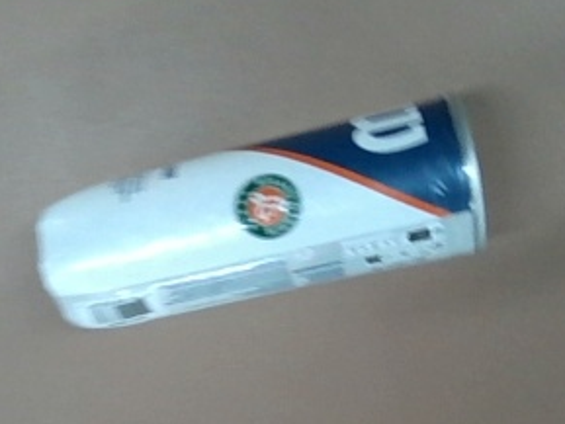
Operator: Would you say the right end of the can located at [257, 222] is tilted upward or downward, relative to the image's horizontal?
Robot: upward
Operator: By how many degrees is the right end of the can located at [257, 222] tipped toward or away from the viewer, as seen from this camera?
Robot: 10° toward the viewer
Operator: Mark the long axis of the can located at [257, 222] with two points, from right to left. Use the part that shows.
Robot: [479, 169] and [40, 274]
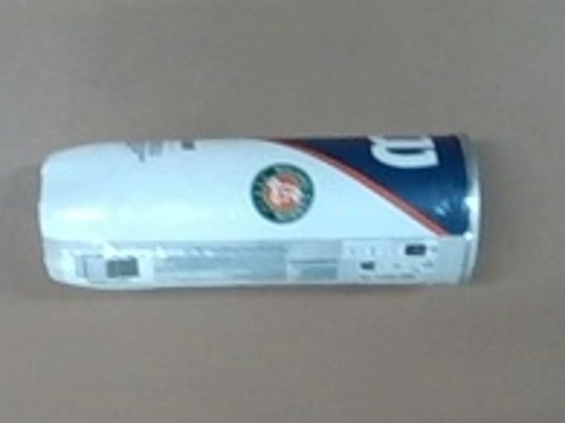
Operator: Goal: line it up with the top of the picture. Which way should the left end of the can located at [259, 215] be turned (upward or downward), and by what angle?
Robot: turn it 1° upward
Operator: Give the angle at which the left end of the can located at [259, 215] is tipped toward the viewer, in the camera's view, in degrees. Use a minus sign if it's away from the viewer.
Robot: 0
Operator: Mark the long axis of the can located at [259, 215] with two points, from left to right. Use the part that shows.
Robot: [43, 219] and [479, 212]
